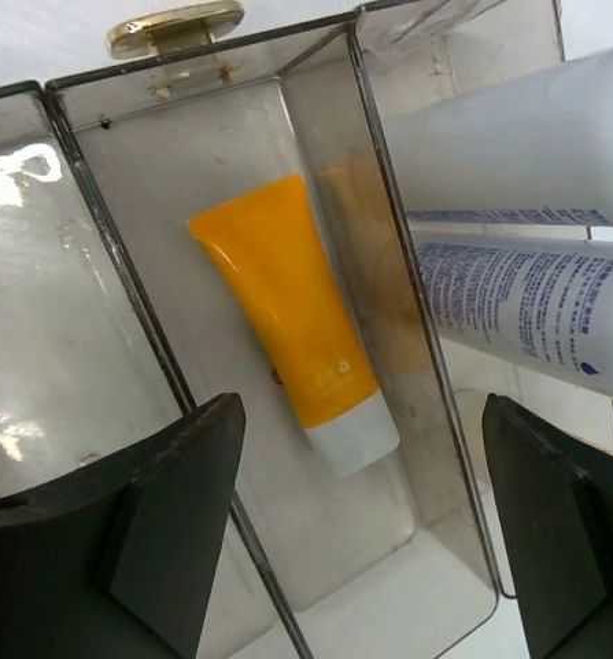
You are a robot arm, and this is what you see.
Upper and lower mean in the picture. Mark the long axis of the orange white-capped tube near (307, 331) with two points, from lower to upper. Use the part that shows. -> (367, 466) and (245, 193)
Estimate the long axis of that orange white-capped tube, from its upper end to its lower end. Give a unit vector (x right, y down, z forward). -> [0.40, 0.89, 0.24]
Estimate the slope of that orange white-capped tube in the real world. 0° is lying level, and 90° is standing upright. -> 5°
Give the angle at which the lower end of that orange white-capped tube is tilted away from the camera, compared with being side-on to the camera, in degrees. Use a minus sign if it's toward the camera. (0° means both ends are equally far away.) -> 15
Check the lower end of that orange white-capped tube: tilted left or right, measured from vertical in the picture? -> right
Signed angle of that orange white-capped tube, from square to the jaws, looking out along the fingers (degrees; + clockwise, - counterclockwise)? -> -24
